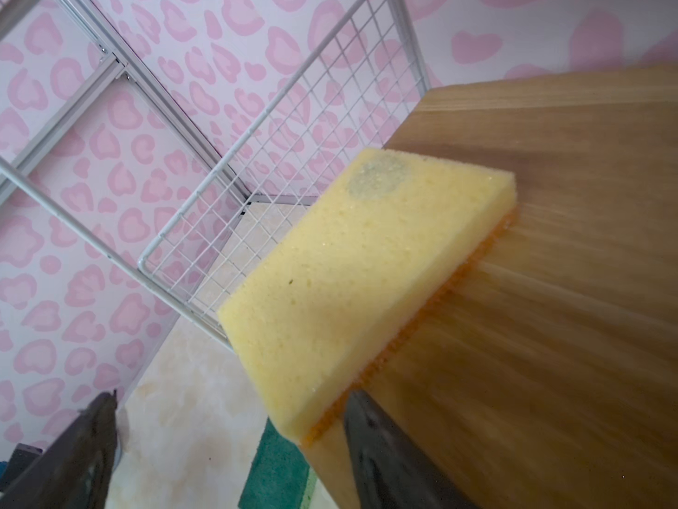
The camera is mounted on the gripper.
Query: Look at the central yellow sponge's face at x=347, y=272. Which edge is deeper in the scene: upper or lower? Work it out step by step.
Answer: Normal (right, down, forward): (-0.42, -0.56, -0.71)
Result: The upper edge
